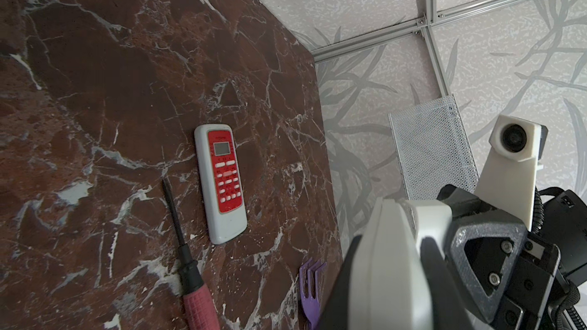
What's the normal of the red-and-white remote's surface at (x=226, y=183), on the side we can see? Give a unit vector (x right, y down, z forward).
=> [0.87, -0.20, -0.46]
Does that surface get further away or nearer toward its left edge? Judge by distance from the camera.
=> nearer
